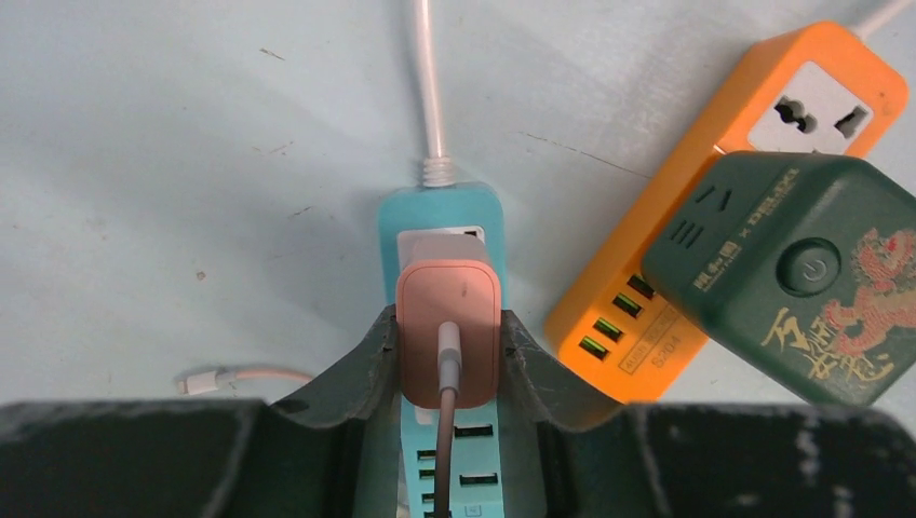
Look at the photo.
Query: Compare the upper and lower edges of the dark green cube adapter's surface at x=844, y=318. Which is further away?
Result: the lower edge
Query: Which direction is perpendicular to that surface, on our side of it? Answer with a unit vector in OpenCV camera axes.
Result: [-0.06, 0.23, -0.97]
